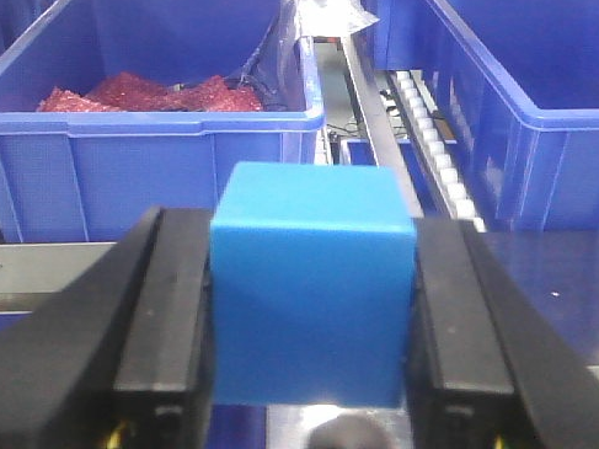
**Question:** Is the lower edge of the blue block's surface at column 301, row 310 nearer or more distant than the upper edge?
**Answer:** More distant.

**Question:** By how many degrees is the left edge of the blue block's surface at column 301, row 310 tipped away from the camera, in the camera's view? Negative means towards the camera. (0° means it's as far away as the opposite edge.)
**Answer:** -1

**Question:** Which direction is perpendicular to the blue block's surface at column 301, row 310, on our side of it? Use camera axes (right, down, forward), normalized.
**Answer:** [0.01, 0.58, -0.82]

